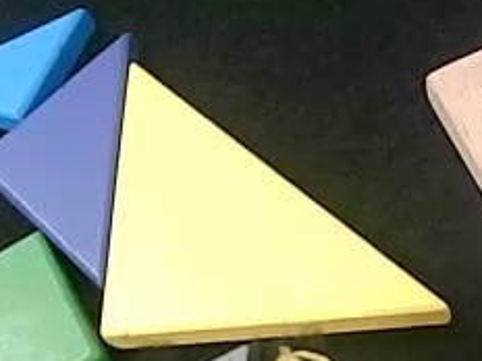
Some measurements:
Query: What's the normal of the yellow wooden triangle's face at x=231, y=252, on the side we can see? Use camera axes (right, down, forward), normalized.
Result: (-0.26, -0.48, -0.84)
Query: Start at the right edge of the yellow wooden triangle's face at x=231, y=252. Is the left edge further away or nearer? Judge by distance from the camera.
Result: further away
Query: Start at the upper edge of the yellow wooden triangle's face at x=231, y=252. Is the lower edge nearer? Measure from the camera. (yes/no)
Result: yes
